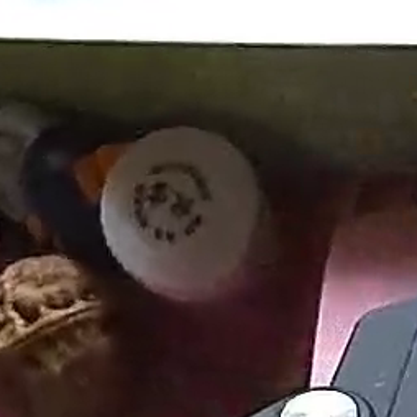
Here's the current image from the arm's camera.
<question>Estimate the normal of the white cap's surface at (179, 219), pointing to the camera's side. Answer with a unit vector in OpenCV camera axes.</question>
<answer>[-0.32, -0.25, -0.91]</answer>
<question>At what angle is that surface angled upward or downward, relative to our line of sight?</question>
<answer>15 degrees upward</answer>
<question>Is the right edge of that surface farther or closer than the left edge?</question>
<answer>Closer</answer>
